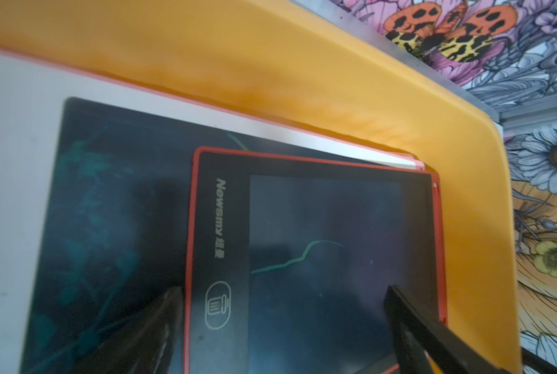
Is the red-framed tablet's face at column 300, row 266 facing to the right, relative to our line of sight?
yes
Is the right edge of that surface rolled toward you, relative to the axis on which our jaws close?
no
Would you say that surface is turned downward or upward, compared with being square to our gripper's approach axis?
upward
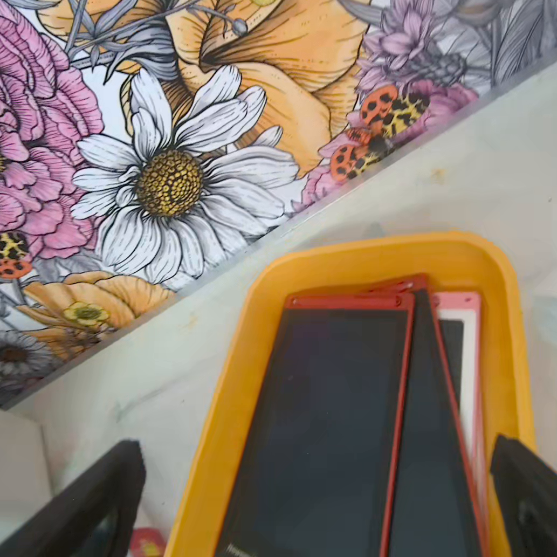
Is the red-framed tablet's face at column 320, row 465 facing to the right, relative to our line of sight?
no
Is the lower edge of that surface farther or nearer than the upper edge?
nearer
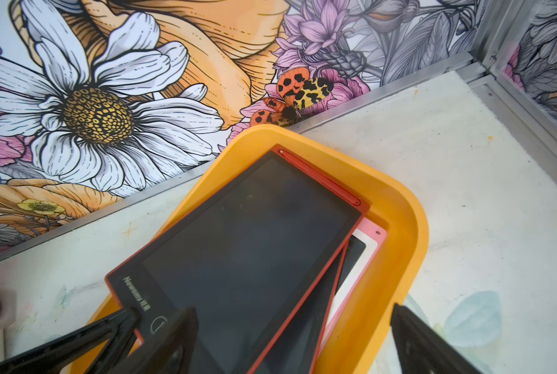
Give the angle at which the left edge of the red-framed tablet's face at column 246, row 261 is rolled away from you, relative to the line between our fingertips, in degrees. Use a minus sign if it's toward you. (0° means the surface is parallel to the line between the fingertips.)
0
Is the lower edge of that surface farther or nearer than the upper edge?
nearer
